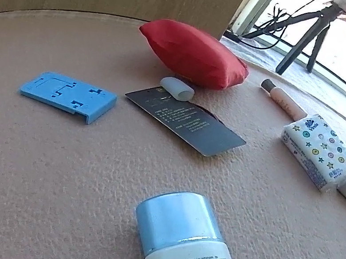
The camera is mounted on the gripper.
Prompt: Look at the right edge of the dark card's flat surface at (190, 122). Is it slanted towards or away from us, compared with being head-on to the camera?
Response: Away

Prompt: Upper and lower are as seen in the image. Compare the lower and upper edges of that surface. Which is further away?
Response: Upper

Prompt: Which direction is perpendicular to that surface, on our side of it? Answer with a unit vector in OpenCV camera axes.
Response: (0.27, -0.77, -0.57)

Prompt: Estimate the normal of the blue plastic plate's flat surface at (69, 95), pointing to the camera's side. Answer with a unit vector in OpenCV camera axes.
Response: (0.29, -0.75, -0.60)

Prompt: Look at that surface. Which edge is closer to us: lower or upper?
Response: Lower

